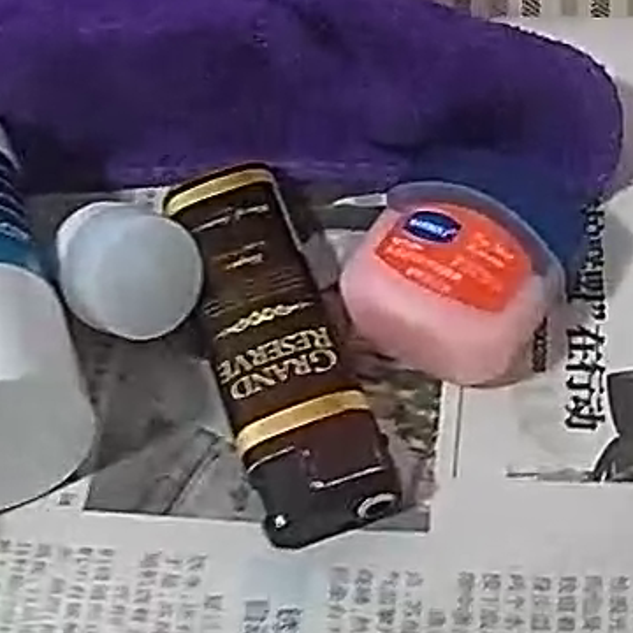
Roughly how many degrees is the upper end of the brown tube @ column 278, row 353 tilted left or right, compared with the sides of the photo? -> Left by 17°
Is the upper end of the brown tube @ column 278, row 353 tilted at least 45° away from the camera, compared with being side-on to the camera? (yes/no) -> No
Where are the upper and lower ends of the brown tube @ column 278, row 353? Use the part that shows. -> column 225, row 169 and column 335, row 536
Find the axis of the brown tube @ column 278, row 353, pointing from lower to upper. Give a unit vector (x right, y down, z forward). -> x=-0.25, y=-0.76, z=0.59
